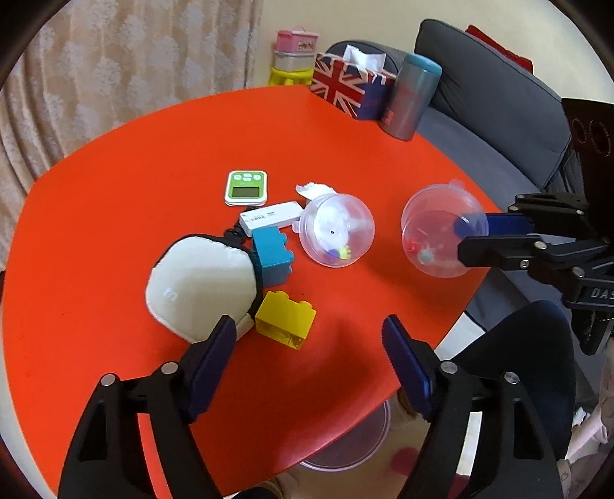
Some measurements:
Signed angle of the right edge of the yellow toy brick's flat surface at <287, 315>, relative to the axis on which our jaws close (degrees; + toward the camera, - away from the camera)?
-7
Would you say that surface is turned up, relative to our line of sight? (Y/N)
Y
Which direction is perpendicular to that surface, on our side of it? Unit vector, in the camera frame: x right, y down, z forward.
(0.13, -0.56, -0.82)
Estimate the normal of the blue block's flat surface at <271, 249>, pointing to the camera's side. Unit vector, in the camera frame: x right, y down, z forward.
(0.14, -0.57, -0.81)
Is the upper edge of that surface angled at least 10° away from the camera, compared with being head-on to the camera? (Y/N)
Y
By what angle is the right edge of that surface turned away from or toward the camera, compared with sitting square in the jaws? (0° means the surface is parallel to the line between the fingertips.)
8° away from the camera
